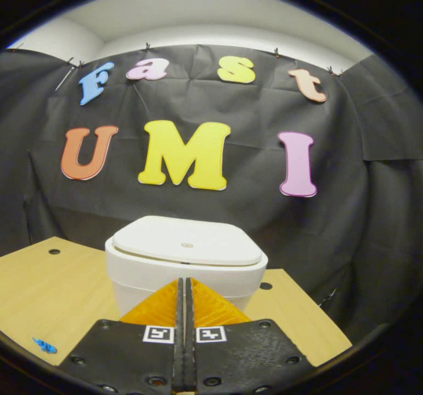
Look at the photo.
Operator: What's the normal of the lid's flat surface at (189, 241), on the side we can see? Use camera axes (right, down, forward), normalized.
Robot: [0.13, -0.98, -0.12]
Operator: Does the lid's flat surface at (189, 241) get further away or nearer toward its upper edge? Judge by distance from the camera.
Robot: further away
